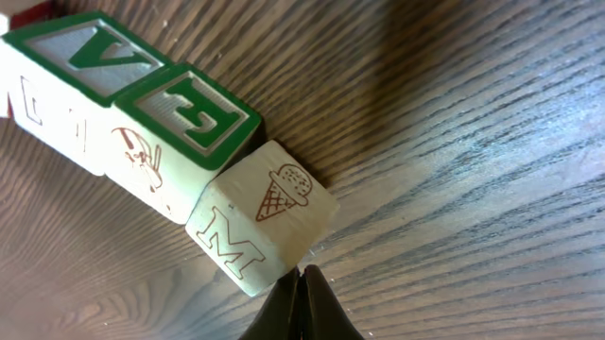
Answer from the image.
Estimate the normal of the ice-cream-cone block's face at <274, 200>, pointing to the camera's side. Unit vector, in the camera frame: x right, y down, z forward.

x=0.50, y=-0.45, z=-0.74

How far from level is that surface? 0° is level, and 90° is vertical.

83°

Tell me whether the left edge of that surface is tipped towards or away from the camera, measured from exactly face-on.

towards

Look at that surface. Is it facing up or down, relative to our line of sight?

up

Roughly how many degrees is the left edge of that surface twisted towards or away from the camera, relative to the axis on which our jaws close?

30° towards

